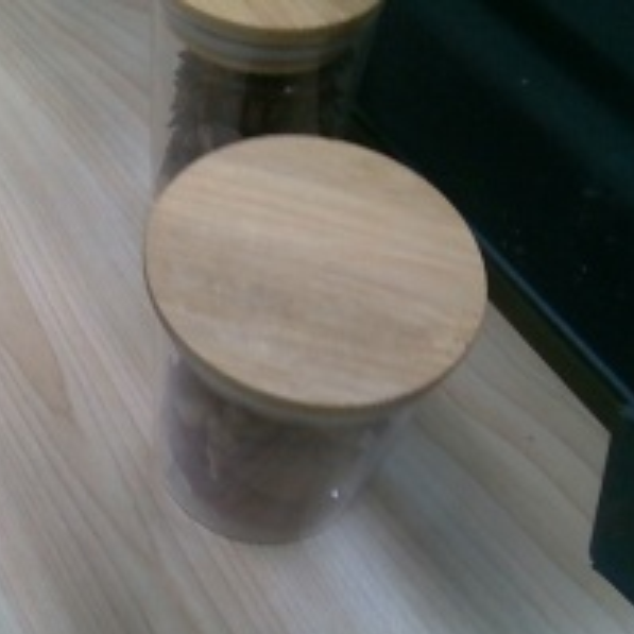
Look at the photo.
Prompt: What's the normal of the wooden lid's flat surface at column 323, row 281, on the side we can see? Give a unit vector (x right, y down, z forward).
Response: [0.20, -0.57, -0.80]

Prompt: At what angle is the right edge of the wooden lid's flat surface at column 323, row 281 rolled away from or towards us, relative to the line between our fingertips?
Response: 3 degrees away from us

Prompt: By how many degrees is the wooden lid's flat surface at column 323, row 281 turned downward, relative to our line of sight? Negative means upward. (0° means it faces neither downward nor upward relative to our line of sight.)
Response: -38

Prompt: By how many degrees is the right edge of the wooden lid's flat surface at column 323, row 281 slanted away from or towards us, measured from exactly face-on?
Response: 15 degrees away from us

